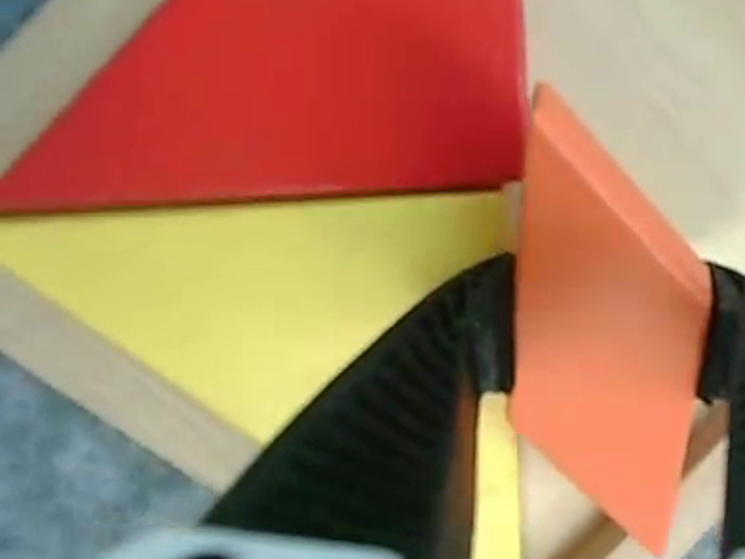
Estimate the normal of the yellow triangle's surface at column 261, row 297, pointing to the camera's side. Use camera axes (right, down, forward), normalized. (-0.09, 0.38, -0.92)
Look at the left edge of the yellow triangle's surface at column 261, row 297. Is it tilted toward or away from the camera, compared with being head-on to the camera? Away
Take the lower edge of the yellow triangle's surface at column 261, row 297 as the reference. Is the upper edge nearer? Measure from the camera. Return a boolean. True
